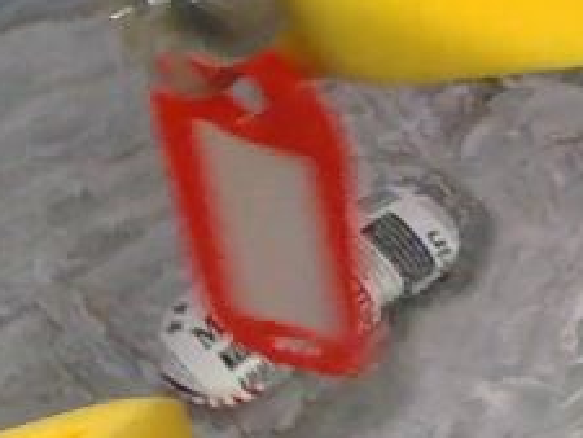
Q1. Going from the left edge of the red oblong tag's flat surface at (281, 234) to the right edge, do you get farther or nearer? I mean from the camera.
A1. nearer

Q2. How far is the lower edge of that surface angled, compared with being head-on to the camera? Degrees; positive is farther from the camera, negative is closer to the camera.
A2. 37

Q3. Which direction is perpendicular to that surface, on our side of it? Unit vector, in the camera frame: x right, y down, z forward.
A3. (-0.33, 0.55, -0.77)

